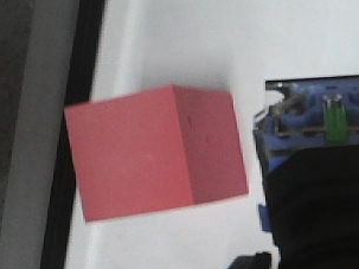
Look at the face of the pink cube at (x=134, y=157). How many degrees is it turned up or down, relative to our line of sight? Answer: down by 4 degrees
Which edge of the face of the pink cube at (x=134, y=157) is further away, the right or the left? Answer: left
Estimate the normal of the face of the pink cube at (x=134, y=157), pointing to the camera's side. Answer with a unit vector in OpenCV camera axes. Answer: [-0.53, 0.02, -0.84]
